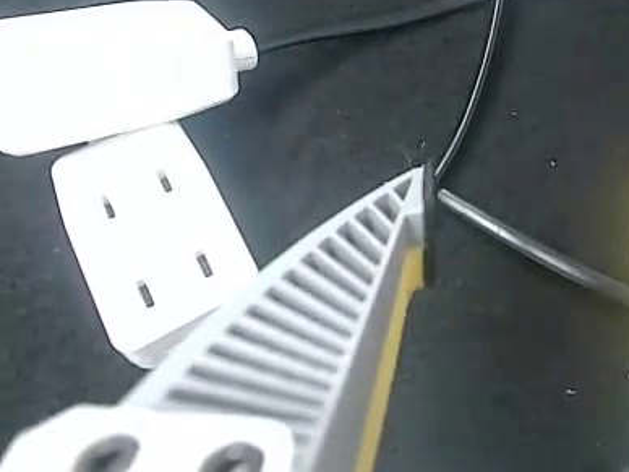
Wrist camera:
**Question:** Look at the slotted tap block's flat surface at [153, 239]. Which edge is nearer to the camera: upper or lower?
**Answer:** lower

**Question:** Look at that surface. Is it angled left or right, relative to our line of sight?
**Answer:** left

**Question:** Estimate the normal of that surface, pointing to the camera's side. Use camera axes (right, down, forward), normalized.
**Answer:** [-0.08, -0.31, -0.95]

